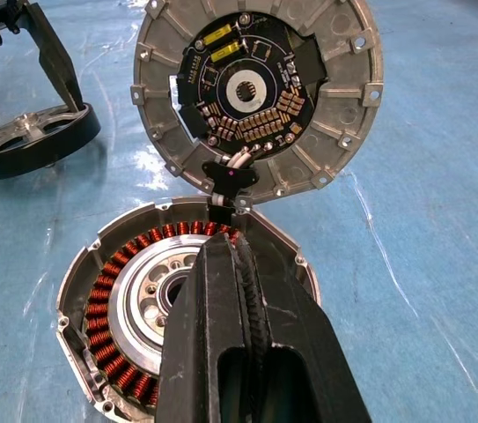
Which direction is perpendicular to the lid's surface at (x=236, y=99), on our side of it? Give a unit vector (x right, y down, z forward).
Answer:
[-0.28, 0.53, -0.80]
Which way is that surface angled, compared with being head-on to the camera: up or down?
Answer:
down
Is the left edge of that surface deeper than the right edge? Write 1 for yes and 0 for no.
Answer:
1
